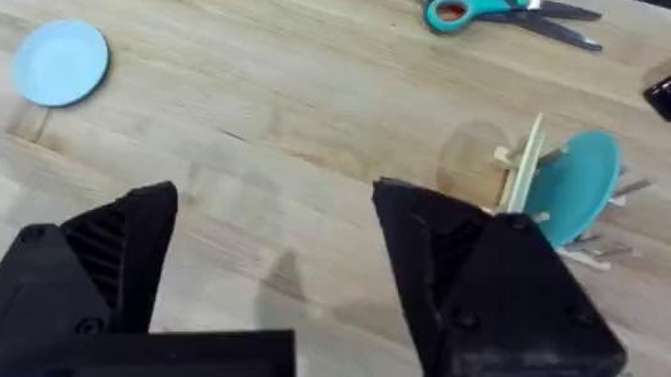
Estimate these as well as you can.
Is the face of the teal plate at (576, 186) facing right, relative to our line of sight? No.
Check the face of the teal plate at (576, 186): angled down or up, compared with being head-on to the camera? Up.
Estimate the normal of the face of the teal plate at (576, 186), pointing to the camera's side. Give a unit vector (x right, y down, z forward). (-0.89, -0.45, -0.12)
